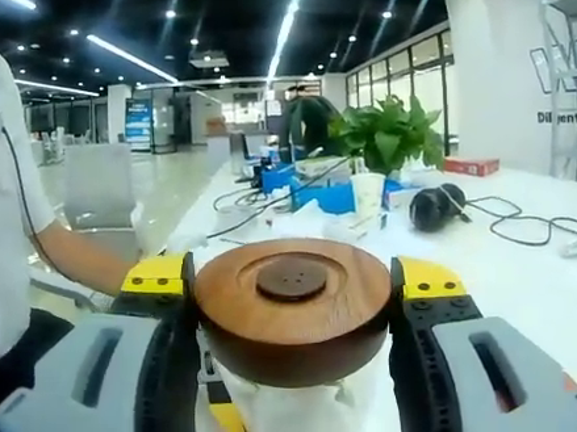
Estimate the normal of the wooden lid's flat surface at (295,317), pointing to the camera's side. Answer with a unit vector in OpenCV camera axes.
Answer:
x=-0.03, y=-0.88, z=-0.47
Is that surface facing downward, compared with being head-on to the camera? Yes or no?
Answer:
No
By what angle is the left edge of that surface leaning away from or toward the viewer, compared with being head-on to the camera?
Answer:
2° away
